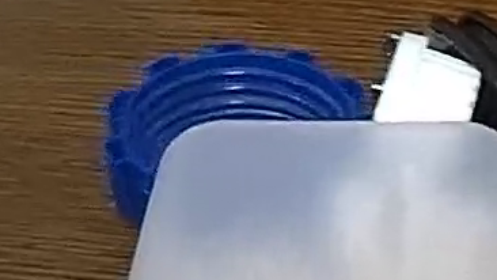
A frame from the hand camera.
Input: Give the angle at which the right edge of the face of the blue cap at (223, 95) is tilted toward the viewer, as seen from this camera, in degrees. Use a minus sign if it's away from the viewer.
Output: 0
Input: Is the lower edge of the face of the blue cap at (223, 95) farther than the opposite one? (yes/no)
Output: no
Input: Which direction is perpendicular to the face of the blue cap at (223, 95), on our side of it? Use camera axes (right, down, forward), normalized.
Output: [0.01, -0.65, -0.76]
